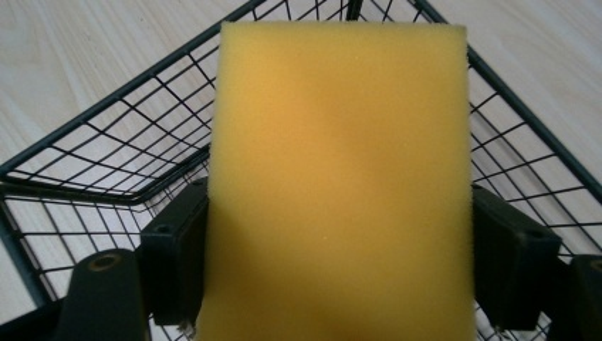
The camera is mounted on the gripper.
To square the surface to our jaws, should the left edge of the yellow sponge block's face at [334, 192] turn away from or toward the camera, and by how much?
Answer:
turn it toward the camera by 2 degrees
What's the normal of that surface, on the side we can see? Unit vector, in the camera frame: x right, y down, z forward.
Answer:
(-0.02, -0.05, -1.00)
